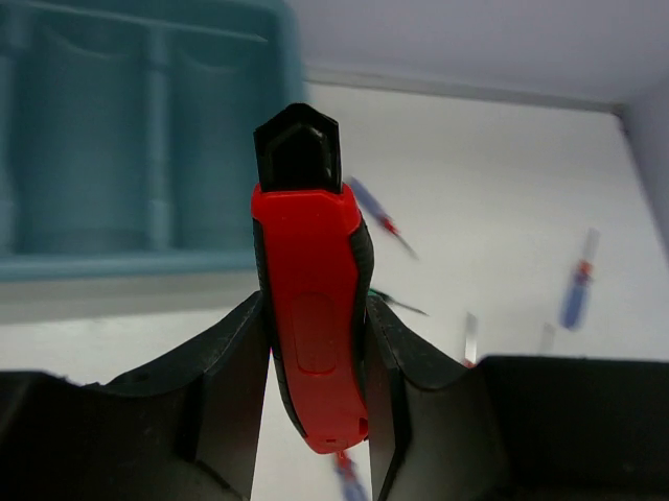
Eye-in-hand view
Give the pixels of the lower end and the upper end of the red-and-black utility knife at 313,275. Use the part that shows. 326,452 and 300,103
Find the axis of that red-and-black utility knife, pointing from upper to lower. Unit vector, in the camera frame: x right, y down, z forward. [0.03, 0.83, 0.55]
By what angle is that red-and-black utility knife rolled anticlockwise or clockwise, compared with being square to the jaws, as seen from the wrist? anticlockwise by 2°
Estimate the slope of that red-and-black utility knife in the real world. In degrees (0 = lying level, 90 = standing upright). 47°
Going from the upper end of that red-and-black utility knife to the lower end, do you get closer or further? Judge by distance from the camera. further
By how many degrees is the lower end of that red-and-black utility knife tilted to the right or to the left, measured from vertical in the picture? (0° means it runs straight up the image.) to the right by 4°
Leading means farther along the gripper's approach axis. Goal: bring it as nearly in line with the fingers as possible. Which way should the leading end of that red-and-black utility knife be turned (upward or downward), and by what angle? turn it downward by 74°
